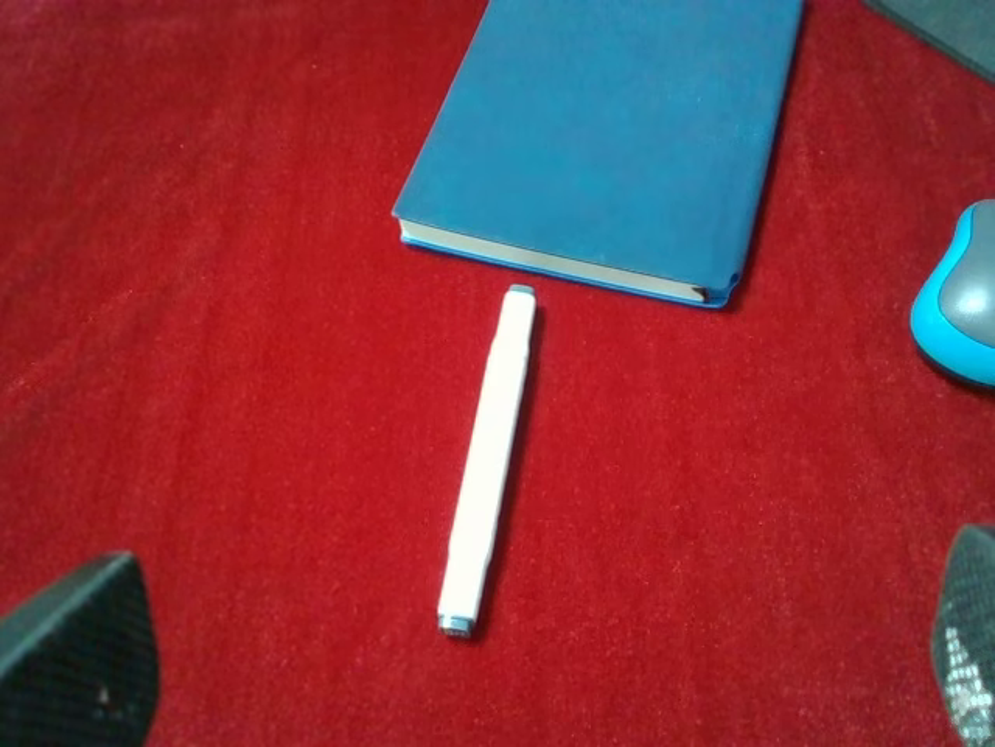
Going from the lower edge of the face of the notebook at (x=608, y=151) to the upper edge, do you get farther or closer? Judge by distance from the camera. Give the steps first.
Normal (right, down, forward): x=-0.04, y=-0.49, z=-0.87
Result: Farther
